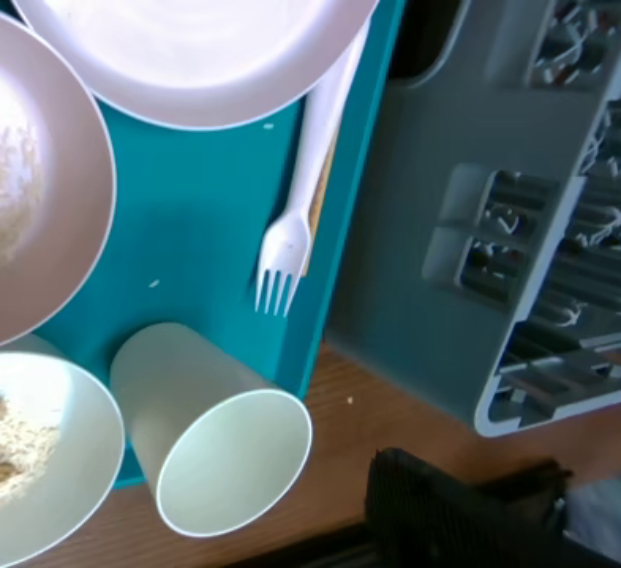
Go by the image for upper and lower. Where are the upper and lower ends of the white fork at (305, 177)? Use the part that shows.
(353, 20) and (262, 312)
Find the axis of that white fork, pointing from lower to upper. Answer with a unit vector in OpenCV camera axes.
[0.30, -0.91, -0.29]
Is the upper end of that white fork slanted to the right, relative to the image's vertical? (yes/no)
yes
